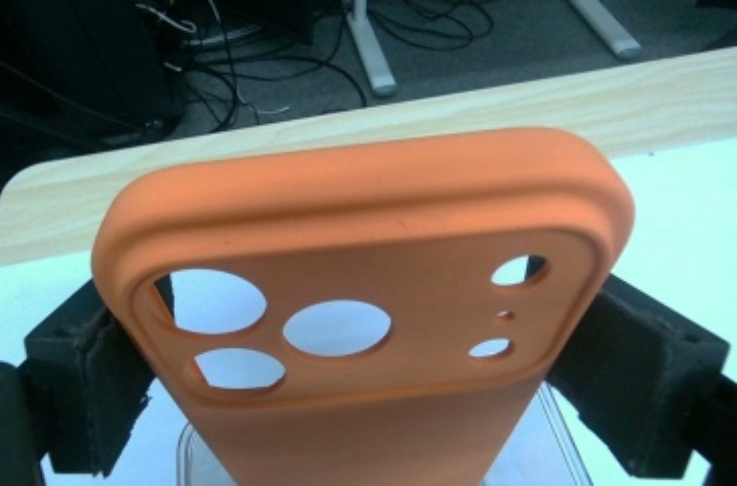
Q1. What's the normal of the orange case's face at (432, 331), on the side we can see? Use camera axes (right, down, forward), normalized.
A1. (0.13, 0.67, -0.73)

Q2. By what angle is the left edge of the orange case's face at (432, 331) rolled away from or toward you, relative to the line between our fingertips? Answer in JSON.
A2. {"direction": "toward", "degrees": 2}

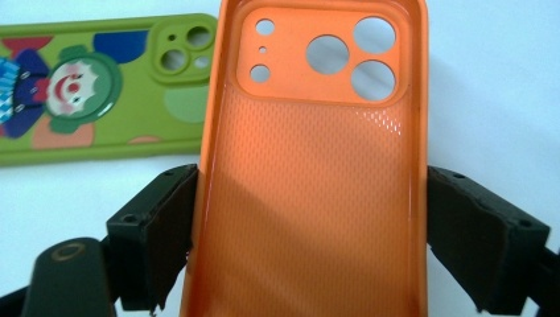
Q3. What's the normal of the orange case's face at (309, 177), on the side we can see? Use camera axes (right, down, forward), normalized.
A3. (-0.04, -0.21, -0.98)

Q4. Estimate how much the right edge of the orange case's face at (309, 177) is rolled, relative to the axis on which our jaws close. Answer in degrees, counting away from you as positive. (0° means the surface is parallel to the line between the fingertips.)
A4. -3

